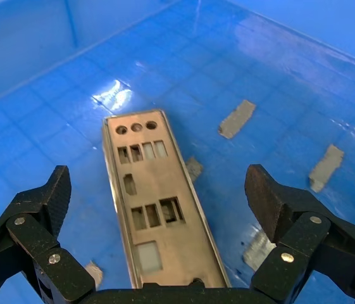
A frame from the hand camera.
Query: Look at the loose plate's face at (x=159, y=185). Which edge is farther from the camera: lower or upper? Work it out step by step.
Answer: Normal (right, down, forward): (0.11, -0.56, -0.82)
Result: upper
